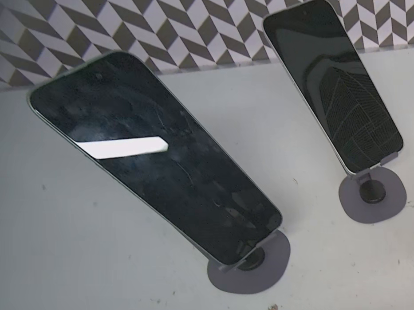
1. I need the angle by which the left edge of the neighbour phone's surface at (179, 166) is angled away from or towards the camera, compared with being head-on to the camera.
4 degrees towards the camera
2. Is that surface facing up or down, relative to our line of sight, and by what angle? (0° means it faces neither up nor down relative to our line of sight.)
2 degrees up
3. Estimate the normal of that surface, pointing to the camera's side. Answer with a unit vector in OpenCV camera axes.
[0.12, -0.06, -0.99]
